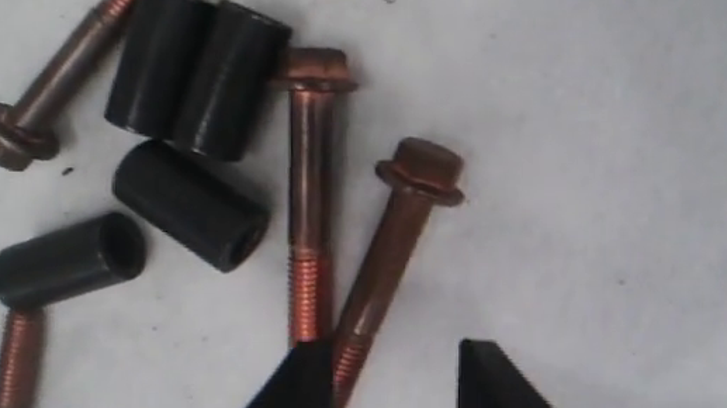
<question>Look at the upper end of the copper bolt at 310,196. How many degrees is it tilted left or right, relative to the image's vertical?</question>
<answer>0°</answer>
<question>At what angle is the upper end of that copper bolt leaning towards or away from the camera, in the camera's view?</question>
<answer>towards by 12°</answer>
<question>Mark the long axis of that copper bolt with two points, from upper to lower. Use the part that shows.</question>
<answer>310,47 and 310,345</answer>
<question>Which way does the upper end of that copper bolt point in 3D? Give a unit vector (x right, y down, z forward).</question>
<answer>x=0.02, y=-0.98, z=-0.21</answer>
